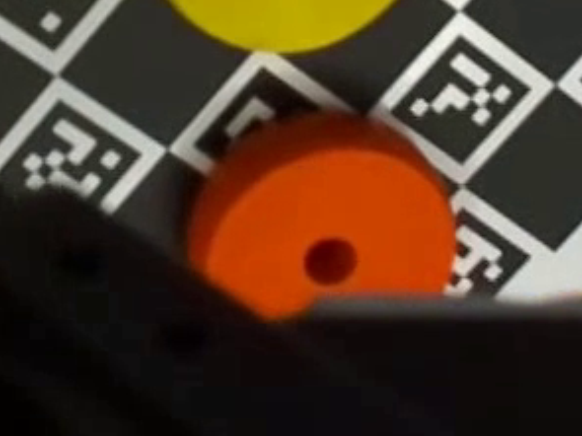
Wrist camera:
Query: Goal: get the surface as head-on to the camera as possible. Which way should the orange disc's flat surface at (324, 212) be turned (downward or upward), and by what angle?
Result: Turn it upward by 35°
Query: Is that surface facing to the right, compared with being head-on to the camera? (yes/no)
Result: Yes
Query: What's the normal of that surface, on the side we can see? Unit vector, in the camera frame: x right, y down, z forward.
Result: x=0.26, y=0.56, z=-0.79
